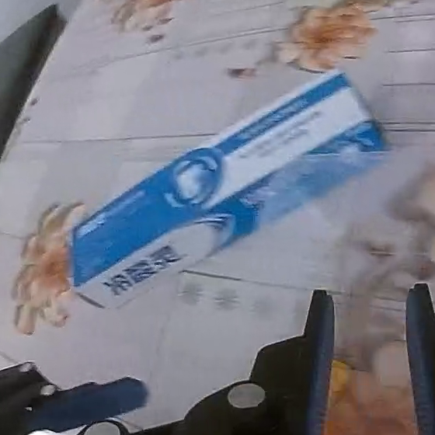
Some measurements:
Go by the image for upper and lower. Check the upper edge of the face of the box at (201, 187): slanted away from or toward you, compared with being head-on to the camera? Away from me.
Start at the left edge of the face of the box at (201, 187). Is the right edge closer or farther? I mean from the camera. Closer.
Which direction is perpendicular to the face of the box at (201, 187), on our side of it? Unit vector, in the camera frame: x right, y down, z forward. (-0.54, -0.42, -0.73)
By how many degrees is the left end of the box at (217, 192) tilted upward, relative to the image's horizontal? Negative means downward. -29
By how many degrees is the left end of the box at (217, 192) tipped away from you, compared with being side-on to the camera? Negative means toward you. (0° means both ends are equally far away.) 21
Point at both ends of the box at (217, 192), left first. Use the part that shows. (70, 279) and (368, 111)
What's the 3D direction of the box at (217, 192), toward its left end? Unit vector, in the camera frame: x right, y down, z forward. (-0.83, 0.45, 0.33)
